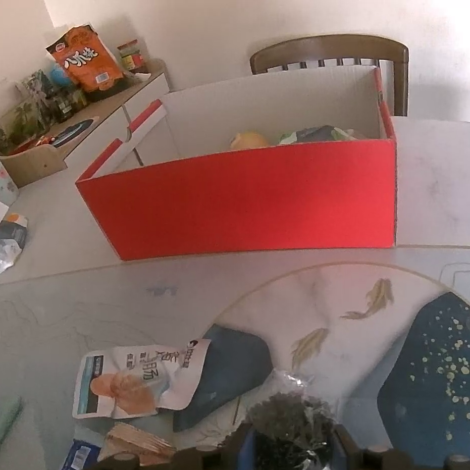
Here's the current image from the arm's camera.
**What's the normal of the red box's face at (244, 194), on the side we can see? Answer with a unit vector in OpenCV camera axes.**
x=-0.21, y=0.69, z=-0.69

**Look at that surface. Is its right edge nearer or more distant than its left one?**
Nearer.

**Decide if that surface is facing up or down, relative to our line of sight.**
Down.

